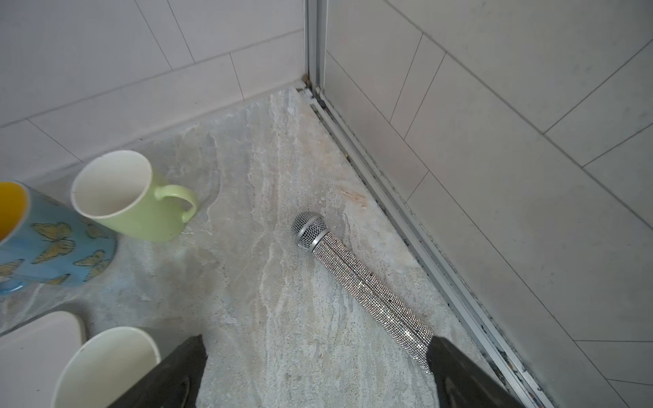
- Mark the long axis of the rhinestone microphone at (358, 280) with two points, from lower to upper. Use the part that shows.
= (436, 362) and (297, 215)
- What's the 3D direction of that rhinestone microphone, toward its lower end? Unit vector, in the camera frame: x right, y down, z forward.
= (0.72, 0.68, -0.17)
